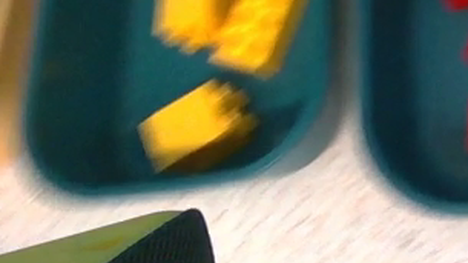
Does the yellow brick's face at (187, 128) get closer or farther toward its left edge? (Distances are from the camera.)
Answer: farther
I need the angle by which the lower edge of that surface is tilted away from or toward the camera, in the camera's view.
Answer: 15° toward the camera
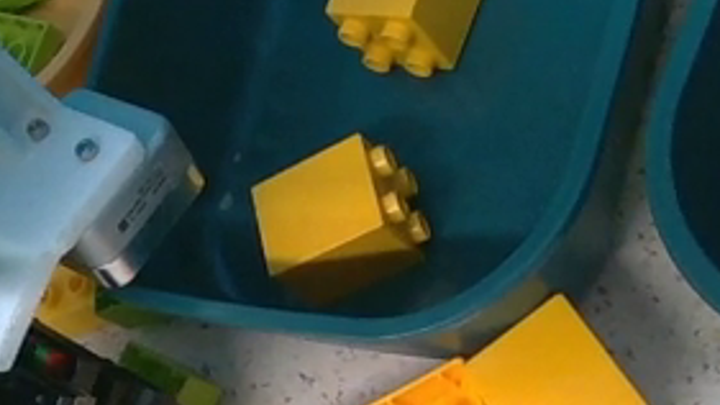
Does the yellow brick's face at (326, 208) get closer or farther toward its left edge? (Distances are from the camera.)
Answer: farther
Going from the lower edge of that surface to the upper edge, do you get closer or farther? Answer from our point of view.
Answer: farther
